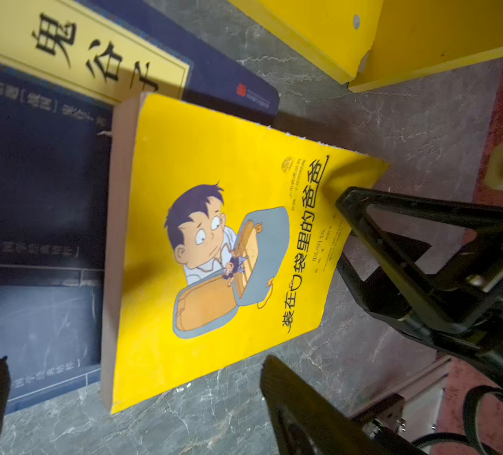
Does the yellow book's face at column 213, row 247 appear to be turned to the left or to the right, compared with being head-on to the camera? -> To the right.
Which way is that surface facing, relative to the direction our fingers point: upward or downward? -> Upward.
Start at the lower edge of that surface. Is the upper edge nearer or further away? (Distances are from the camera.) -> Nearer.
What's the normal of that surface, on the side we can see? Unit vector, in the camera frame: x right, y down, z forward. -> x=0.77, y=0.24, z=-0.59
